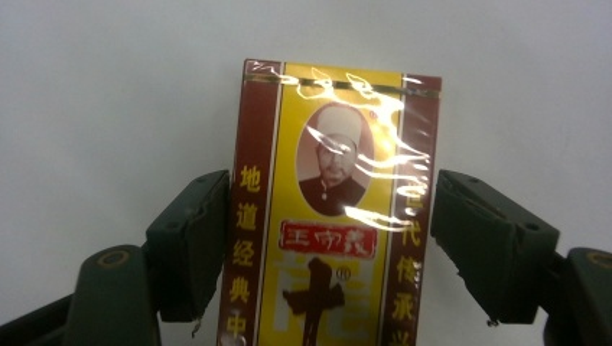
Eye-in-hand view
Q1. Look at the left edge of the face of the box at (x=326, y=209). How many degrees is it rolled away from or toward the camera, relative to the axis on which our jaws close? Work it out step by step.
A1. Normal (right, down, forward): x=-0.03, y=0.01, z=-1.00
Line between the fingertips: x=1.00, y=0.01, z=0.01
Result: 2 deg away.

